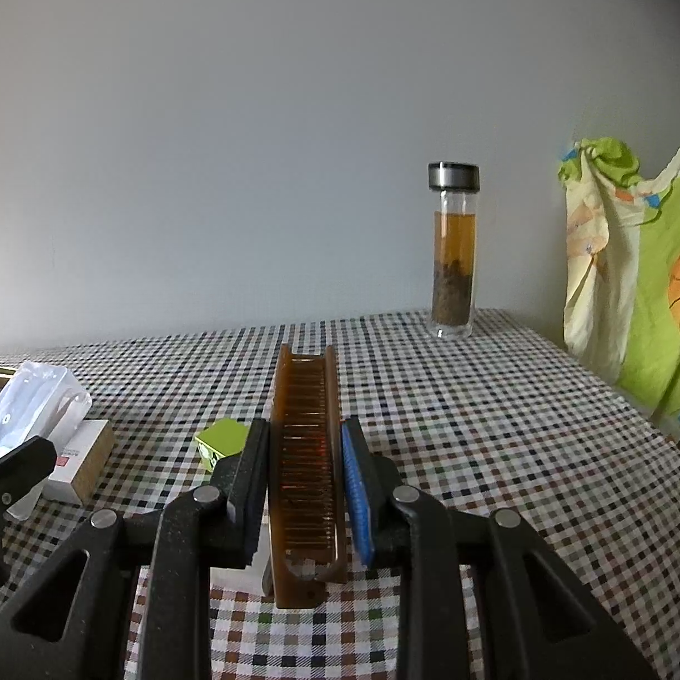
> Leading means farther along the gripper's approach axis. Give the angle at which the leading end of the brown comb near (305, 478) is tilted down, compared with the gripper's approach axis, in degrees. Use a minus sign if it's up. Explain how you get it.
Ends: upper (303, 345); lower (307, 609)
Axis, lower to upper (right, down, forward): (-0.08, -0.75, 0.65)
Fingers: (-0.11, -0.26, 0.96)
Result: -34
